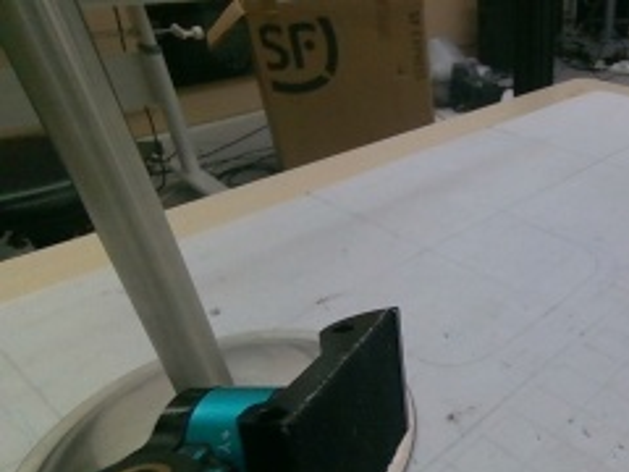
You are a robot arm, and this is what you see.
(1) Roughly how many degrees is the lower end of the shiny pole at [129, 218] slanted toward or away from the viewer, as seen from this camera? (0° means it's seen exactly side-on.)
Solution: away by 24°
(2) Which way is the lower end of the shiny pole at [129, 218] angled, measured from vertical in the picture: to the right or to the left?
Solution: right
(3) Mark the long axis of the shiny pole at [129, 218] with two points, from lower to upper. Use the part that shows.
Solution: [205, 392] and [30, 1]
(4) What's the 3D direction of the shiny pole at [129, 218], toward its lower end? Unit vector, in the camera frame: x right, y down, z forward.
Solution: [0.17, 0.88, 0.45]
